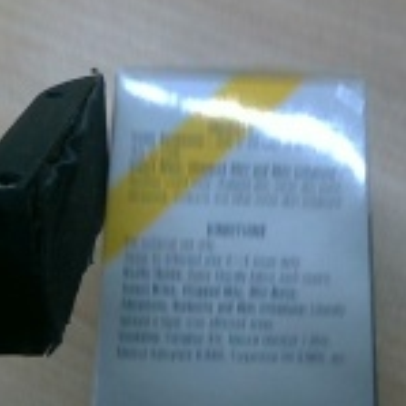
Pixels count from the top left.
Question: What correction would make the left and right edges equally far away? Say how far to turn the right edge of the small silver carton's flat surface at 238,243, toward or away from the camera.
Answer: Turn it away from the camera by 1°

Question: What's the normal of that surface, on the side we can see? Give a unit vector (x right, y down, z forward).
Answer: x=-0.08, y=-0.05, z=-1.00

